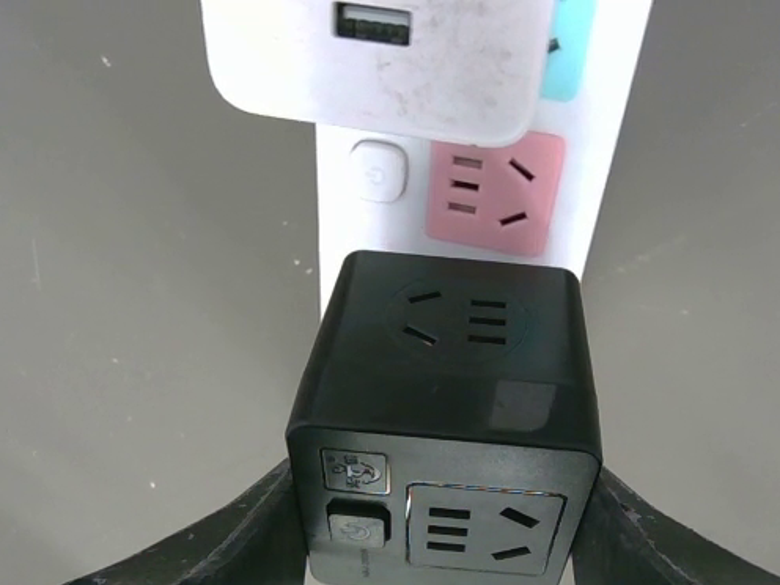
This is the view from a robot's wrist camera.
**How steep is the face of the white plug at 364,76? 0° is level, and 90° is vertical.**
4 degrees

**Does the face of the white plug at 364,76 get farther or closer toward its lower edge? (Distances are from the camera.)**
farther

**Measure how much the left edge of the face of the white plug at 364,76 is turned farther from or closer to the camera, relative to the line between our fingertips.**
farther by 7 degrees

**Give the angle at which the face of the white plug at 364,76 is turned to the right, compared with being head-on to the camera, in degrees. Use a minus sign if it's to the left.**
-14

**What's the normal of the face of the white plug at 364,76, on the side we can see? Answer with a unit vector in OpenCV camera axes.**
x=-0.21, y=0.46, z=-0.86

